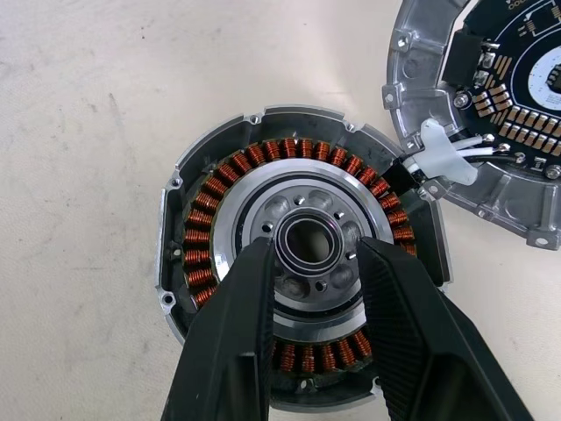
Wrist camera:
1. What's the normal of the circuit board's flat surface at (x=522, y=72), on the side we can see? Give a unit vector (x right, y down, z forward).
[-0.65, 0.46, -0.61]
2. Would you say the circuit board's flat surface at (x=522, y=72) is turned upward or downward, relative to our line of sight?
Down
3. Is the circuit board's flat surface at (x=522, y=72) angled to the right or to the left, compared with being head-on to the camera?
Left
